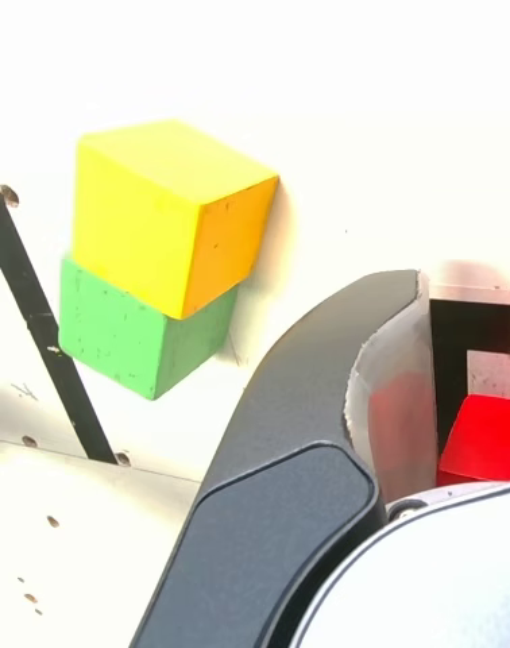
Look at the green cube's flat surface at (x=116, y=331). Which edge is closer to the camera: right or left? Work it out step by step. Normal (right, down, forward): x=-0.53, y=0.43, z=-0.73
Result: The right edge
